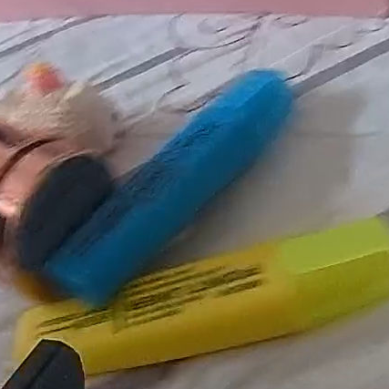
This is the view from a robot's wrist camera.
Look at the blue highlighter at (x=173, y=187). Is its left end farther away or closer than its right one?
closer

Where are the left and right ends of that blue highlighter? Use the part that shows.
(x=65, y=299) and (x=285, y=79)

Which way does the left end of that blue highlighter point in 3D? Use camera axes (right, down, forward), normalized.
[-0.59, 0.61, -0.53]

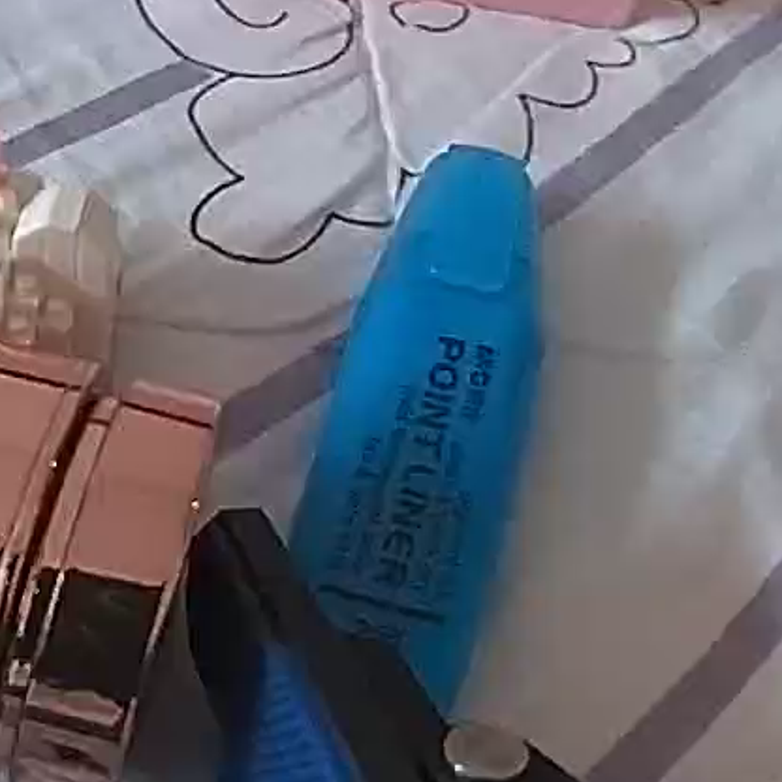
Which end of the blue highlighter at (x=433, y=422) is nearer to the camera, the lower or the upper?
the lower end

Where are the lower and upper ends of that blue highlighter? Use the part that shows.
(x=360, y=690) and (x=484, y=148)

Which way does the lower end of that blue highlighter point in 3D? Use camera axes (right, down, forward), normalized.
[-0.19, 0.76, -0.62]

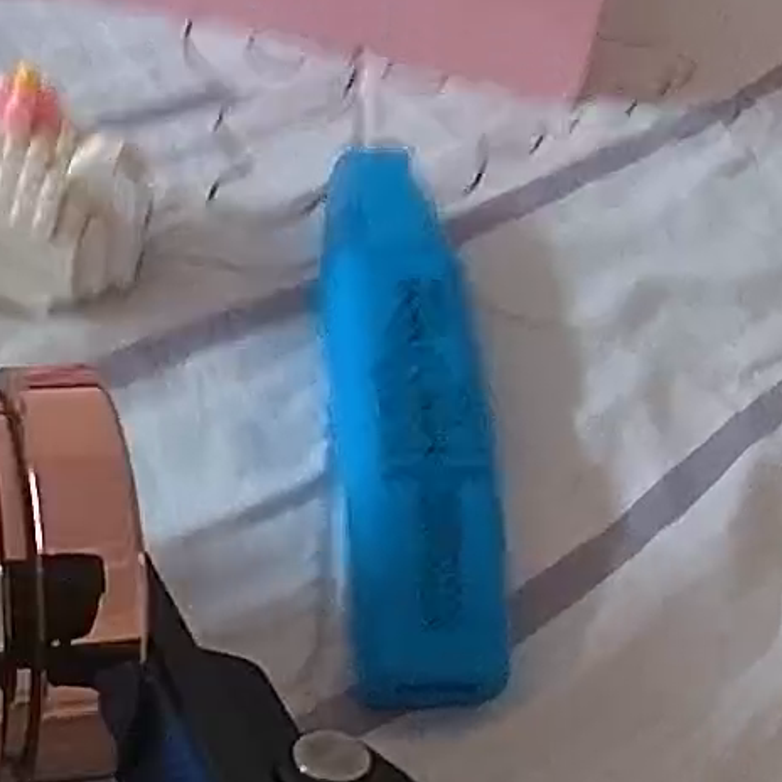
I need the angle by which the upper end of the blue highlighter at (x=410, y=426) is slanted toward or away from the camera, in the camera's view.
away from the camera by 39°

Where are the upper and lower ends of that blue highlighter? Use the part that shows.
(x=360, y=146) and (x=433, y=709)

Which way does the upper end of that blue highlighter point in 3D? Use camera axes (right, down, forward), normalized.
[-0.12, -0.78, 0.61]

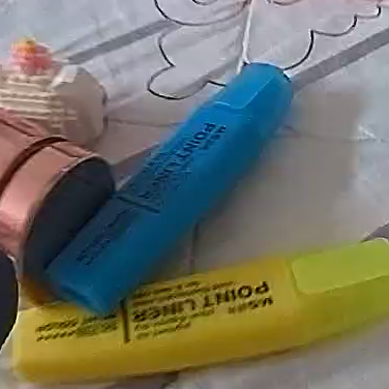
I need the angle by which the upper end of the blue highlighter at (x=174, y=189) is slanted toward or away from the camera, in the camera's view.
away from the camera by 33°

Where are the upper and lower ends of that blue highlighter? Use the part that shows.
(x=284, y=73) and (x=64, y=303)

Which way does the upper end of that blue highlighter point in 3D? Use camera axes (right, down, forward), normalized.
[0.58, -0.63, 0.52]

